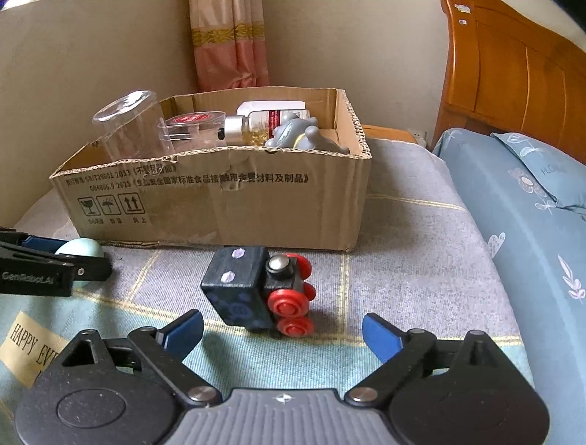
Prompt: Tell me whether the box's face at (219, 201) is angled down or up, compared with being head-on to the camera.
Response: Down

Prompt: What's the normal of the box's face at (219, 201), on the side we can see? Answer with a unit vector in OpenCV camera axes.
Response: (-0.06, 0.62, -0.78)

